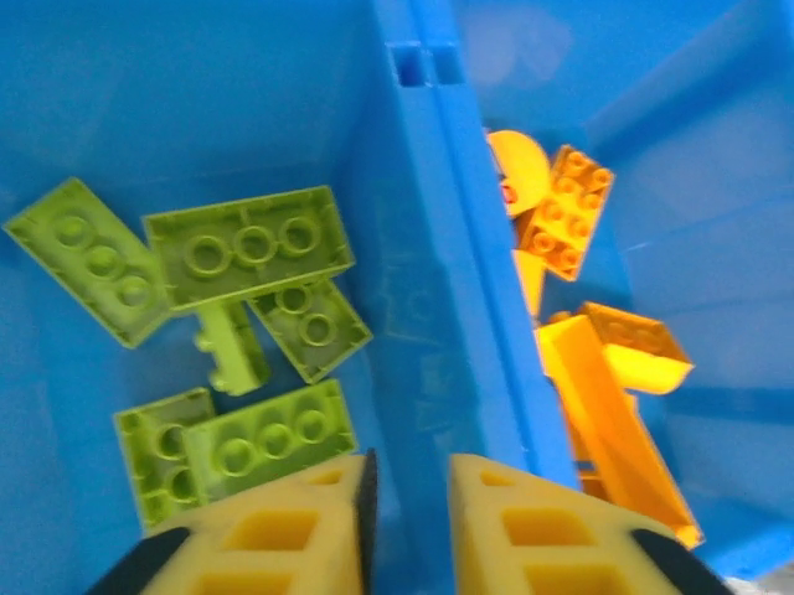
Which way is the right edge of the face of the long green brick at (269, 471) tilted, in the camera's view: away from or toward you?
away
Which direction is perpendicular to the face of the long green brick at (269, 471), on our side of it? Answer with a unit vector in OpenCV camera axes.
[0.55, -0.06, -0.84]
